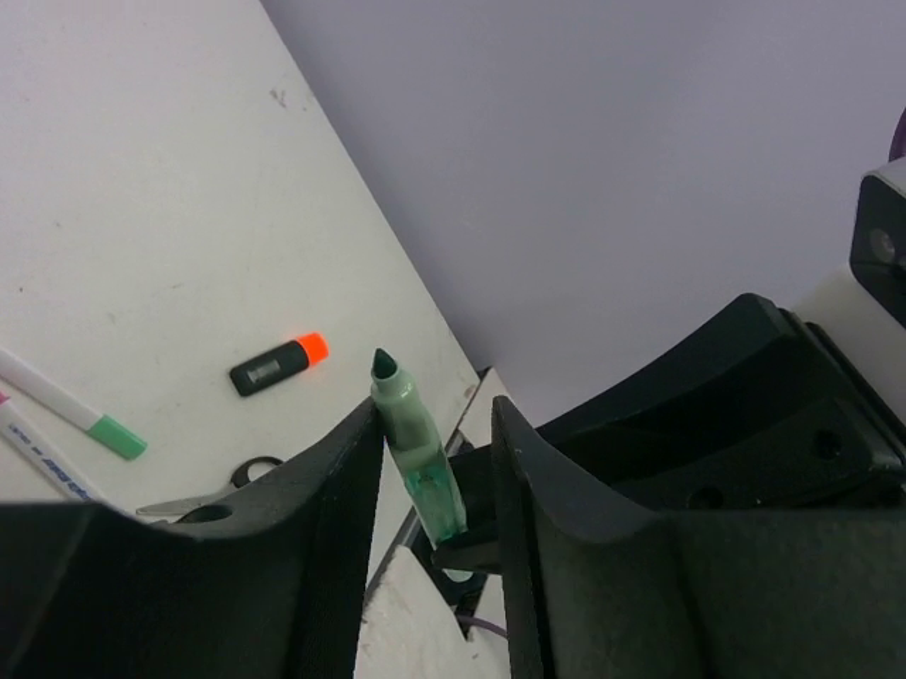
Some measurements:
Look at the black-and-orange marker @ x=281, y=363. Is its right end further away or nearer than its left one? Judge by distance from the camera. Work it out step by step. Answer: Ends: right x=325, y=341; left x=235, y=386
Axis, left to right (right, down, forward): [0.36, -0.28, 0.89]
Result: further away
